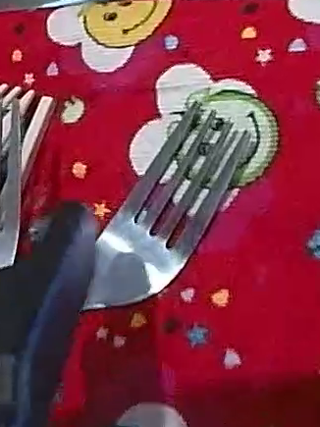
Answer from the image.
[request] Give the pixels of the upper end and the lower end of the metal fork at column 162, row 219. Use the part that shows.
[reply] column 226, row 119 and column 97, row 317
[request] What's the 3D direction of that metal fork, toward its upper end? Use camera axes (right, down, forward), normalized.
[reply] [0.55, -0.84, 0.07]
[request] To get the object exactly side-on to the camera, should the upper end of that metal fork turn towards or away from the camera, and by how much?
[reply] turn it towards the camera by 4 degrees
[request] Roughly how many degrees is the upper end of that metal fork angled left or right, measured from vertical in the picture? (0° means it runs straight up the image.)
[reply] right by 33 degrees
